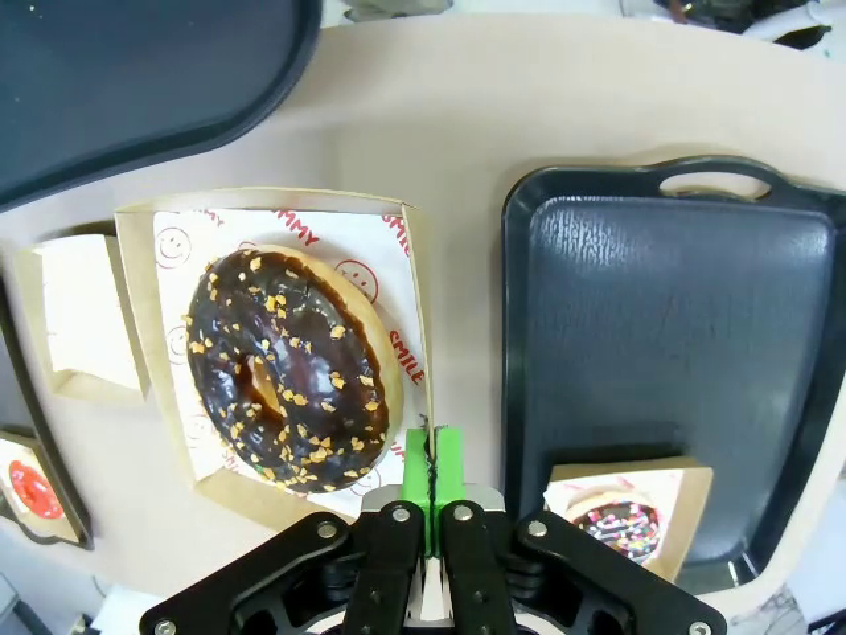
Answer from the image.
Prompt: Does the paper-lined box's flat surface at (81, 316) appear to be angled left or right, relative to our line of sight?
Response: Left.

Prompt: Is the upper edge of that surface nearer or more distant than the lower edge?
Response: Nearer.

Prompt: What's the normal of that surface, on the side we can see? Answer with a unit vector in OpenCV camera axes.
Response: [-0.10, 0.34, -0.93]

